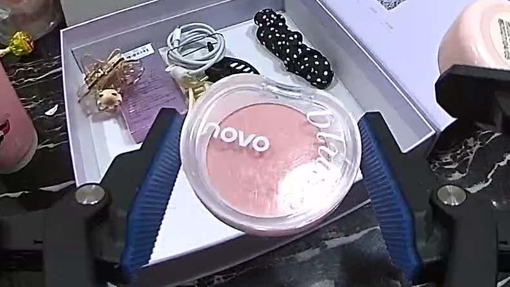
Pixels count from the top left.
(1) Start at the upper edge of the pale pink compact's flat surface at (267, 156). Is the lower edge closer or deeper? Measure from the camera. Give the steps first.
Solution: Normal (right, down, forward): [-0.04, -0.36, -0.93]
Result: Closer.
